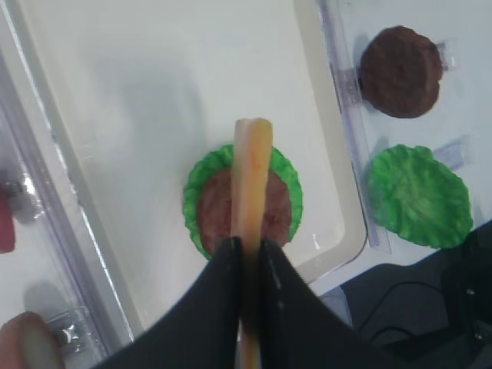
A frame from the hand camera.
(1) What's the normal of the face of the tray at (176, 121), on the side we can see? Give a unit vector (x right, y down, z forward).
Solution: (0.38, 0.14, -0.91)
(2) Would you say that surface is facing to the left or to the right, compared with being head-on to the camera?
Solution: right
